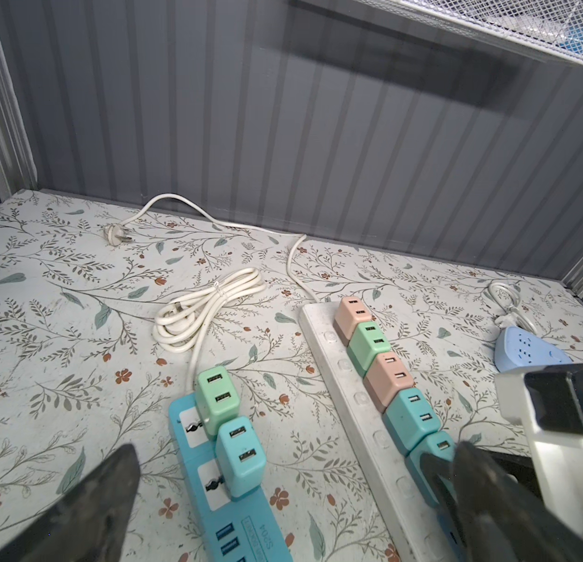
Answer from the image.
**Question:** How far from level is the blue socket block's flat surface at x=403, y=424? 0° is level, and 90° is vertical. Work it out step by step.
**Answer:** Normal (right, down, forward): [-0.91, 0.05, -0.40]
Up: [0.20, -0.77, -0.60]
Result: 89 degrees

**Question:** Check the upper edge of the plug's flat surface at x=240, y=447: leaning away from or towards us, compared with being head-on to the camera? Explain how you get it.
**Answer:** Normal (right, down, forward): [0.18, -0.76, -0.62]
Result: Away from us

